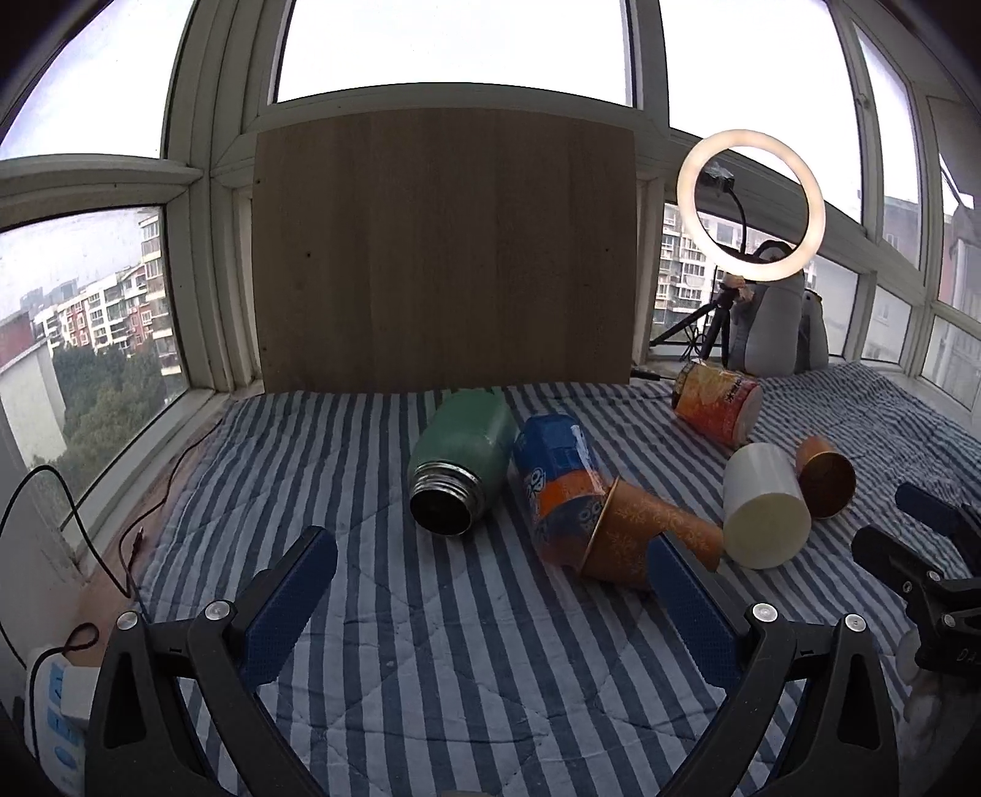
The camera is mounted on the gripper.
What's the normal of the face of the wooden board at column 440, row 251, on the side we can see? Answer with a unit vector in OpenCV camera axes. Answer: (0.15, 0.31, -0.94)
